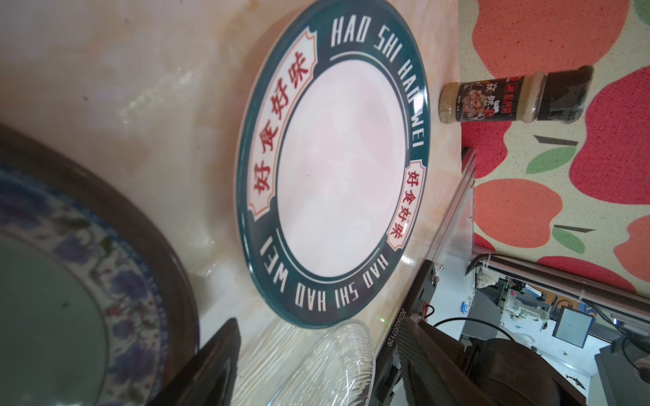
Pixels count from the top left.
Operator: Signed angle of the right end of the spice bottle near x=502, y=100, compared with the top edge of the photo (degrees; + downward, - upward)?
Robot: -3
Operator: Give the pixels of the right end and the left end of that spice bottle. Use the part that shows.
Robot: x=587, y=95 and x=439, y=103
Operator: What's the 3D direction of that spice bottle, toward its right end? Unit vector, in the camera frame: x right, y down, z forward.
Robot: [0.74, 0.21, -0.64]
